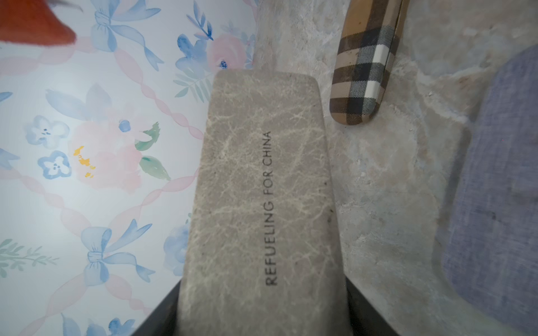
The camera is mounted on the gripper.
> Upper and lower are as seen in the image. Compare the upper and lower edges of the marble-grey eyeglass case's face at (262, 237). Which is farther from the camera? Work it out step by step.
Normal (right, down, forward): x=0.01, y=-0.50, z=-0.87
Result: Upper.
